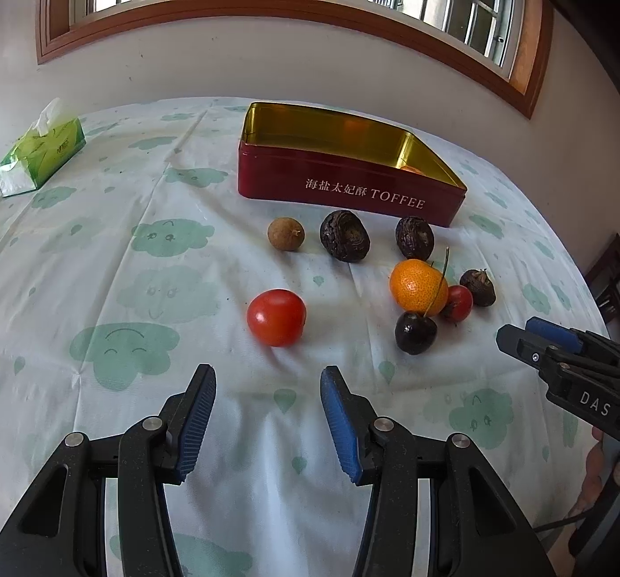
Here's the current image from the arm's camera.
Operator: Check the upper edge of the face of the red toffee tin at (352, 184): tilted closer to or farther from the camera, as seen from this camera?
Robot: Closer
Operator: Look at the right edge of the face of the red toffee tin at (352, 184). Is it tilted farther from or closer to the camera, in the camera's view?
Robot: Farther
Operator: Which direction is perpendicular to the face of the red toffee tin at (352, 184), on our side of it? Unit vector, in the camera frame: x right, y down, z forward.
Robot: x=0.09, y=0.77, z=-0.63
